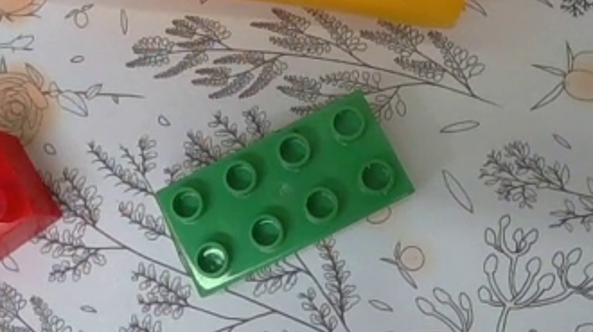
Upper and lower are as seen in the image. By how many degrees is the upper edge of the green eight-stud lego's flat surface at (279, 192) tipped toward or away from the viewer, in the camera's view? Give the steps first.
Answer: Normal (right, down, forward): x=-0.07, y=-0.13, z=-0.99
Result: away from the viewer by 5 degrees
